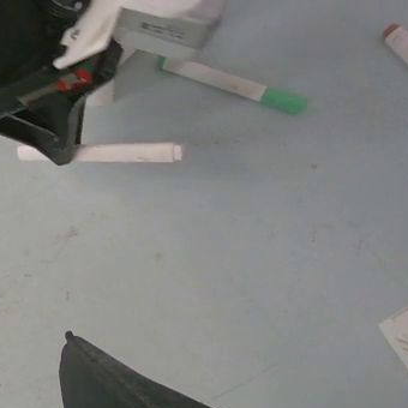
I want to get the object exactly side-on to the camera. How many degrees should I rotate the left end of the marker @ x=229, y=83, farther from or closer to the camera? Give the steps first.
Ends: left x=159, y=60; right x=305, y=107
Axis, right to left (right, down, forward): [-0.88, -0.45, 0.15]
Result: Turn it 12 degrees closer to the camera

